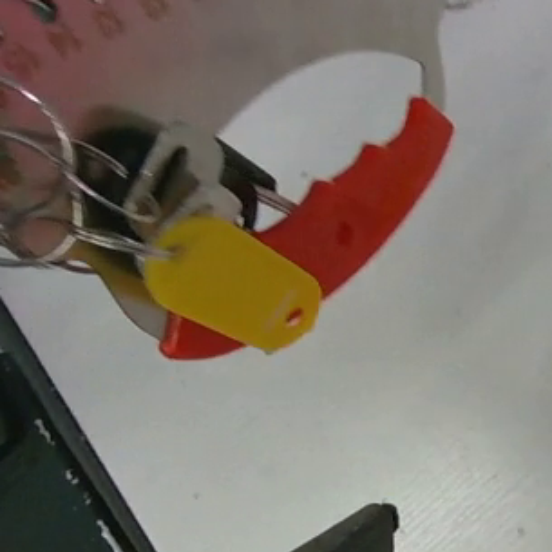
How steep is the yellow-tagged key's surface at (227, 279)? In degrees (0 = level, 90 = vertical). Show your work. Normal (right, down, forward): [0.44, 0.36, -0.82]
Up: [-0.55, -0.33, -0.77]
Result: 74°.
